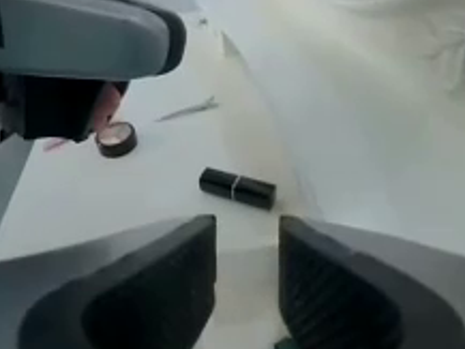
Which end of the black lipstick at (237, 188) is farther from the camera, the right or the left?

left

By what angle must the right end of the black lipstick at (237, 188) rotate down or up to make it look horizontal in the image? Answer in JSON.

{"turn": "up", "degrees": 16}

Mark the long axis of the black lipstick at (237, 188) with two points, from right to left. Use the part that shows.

(275, 199) and (200, 177)

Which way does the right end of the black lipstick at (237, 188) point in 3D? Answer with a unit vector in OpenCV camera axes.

x=0.92, y=0.26, z=-0.30

